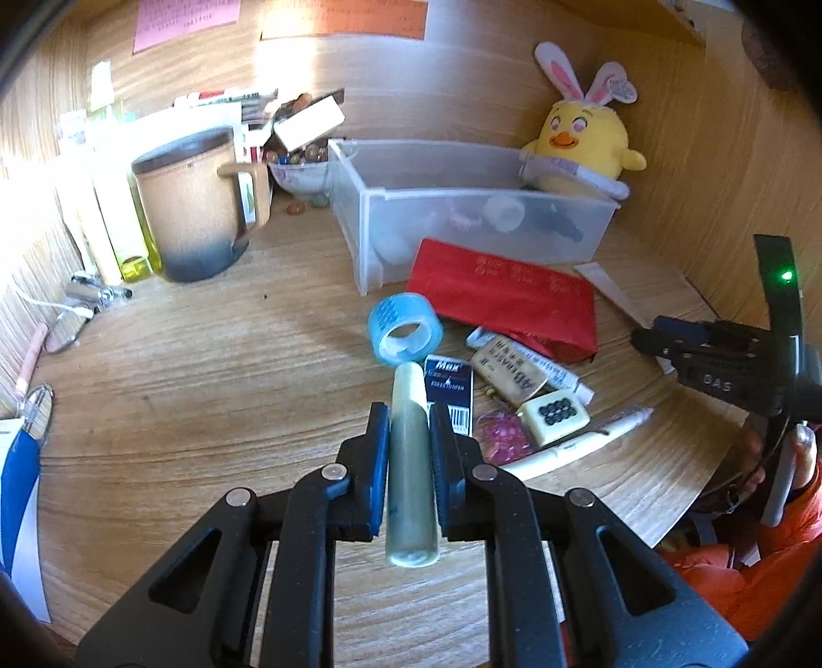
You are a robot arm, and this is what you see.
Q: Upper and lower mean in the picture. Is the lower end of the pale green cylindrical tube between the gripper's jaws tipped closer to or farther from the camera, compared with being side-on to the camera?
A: closer
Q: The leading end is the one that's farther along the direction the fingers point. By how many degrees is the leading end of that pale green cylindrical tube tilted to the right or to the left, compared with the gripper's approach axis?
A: 0 degrees
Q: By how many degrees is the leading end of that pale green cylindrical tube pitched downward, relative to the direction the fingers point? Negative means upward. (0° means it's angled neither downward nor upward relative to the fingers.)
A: -15
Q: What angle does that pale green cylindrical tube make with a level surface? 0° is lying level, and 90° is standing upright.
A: 16 degrees
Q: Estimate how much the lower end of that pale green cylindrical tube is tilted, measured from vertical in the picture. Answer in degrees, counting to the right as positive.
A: 1
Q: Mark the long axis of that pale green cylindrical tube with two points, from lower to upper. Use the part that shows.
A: x=412, y=567 and x=408, y=362
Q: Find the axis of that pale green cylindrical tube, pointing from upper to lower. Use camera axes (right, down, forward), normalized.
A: (0.01, 0.51, -0.86)
